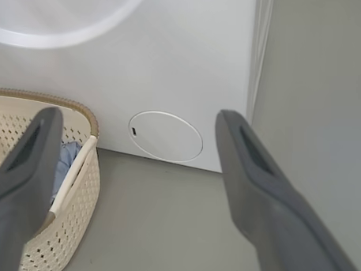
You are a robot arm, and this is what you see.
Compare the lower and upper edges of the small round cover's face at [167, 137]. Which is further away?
lower

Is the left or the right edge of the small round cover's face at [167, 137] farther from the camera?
left

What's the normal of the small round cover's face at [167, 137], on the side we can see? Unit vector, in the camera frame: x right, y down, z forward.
x=-0.27, y=0.74, z=-0.62

